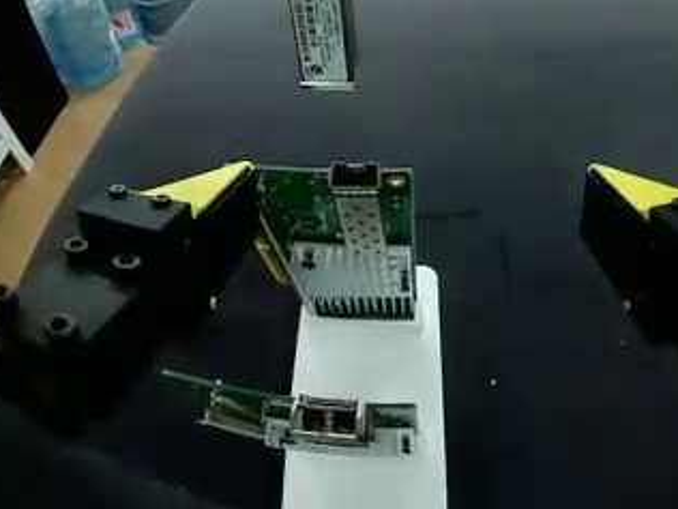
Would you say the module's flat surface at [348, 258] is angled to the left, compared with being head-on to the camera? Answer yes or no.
Yes.
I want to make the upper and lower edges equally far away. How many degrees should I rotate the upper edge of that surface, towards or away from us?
Turn it away from us by 61°.
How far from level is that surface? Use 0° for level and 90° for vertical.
87°.
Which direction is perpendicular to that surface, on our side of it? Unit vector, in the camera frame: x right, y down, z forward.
[-0.09, 0.86, -0.50]
